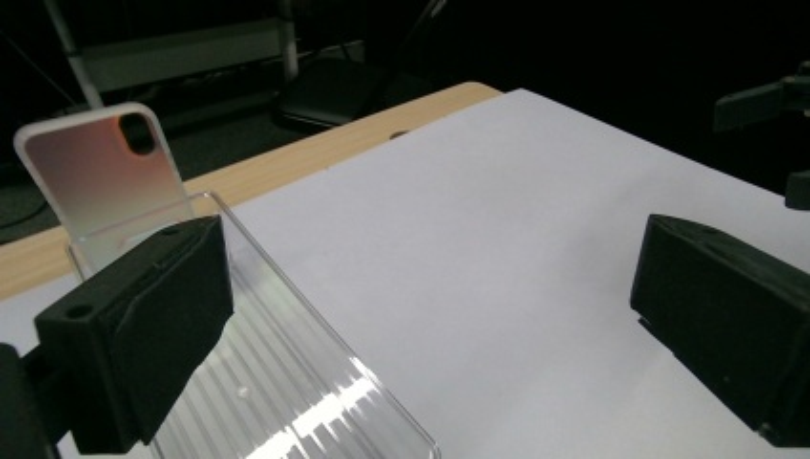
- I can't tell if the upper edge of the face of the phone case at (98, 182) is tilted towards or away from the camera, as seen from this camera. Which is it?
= towards
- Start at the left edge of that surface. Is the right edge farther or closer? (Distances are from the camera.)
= farther
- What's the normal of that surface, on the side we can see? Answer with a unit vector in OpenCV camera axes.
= x=0.71, y=0.46, z=-0.54
